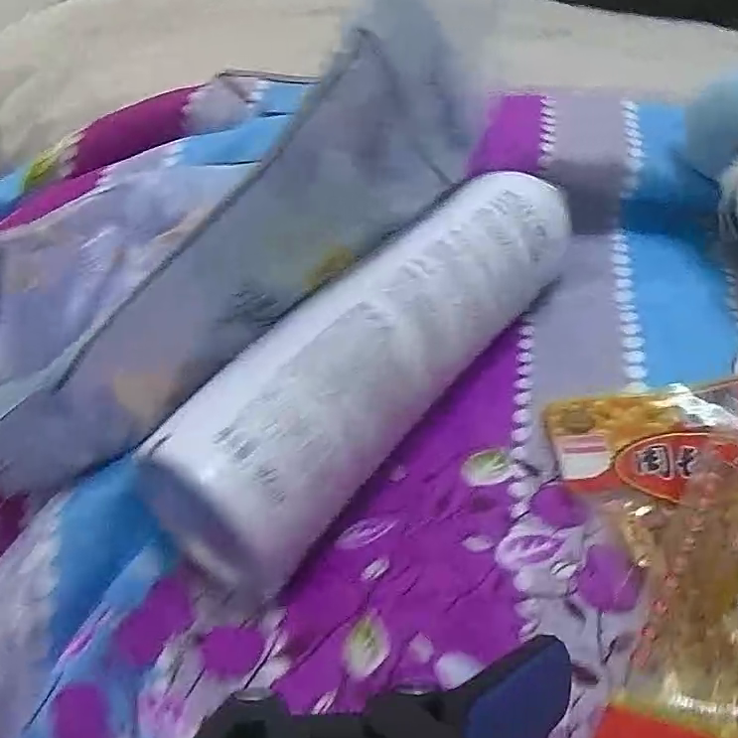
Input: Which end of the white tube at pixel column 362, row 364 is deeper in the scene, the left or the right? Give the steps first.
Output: Ends: right column 562, row 192; left column 187, row 558
Axis, left to right (right, down, forward): [0.60, -0.55, 0.58]
Result: right
